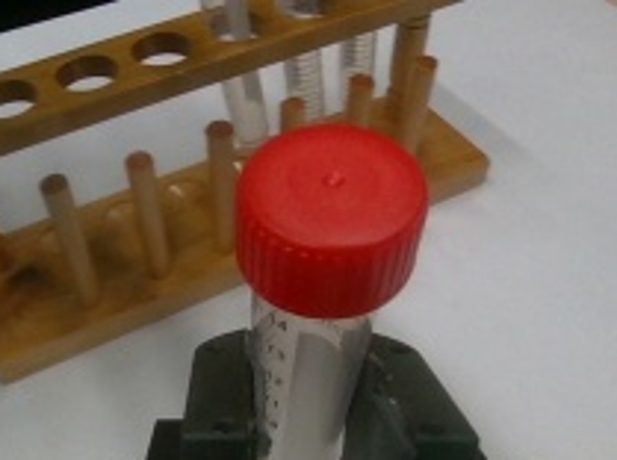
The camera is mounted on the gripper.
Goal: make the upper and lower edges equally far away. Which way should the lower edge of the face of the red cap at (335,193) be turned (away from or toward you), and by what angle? turn it away from me by 47°
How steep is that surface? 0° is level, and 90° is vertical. 3°
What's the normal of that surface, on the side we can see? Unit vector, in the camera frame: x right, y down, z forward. (0.07, -0.69, -0.72)
